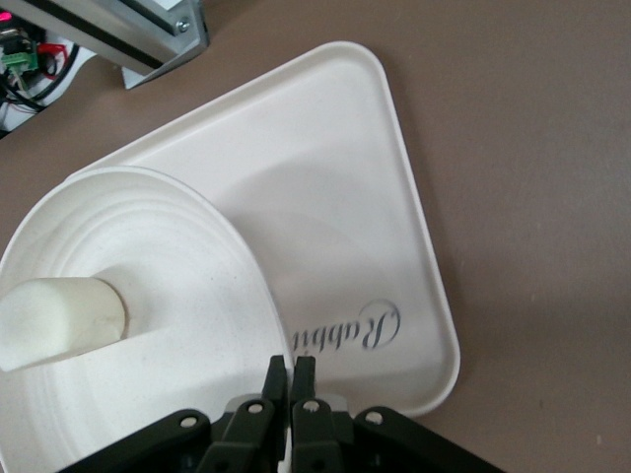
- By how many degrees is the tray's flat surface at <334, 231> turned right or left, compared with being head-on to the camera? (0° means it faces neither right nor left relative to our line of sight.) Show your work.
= Normal (right, down, forward): (-0.41, -0.02, -0.91)
Result: 21° left
